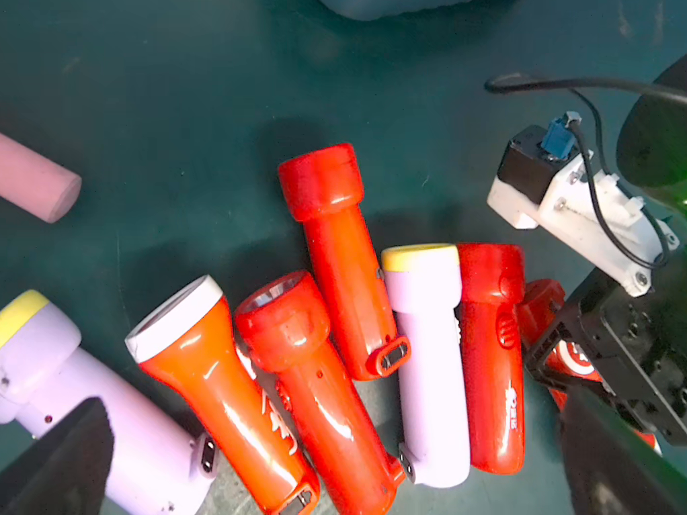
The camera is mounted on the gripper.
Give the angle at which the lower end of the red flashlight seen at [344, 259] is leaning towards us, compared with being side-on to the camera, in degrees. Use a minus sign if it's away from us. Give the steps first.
Ends: lower [380, 378]; upper [311, 152]
Axis, upper to lower (right, down, forward): (0.31, 0.93, 0.20)
Result: -13
